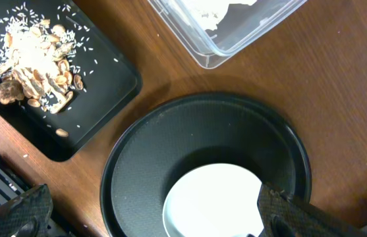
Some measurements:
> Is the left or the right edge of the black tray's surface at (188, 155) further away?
the right edge
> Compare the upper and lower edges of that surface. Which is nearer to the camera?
the upper edge
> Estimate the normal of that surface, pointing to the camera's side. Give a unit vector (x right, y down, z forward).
[0.16, 0.21, -0.96]
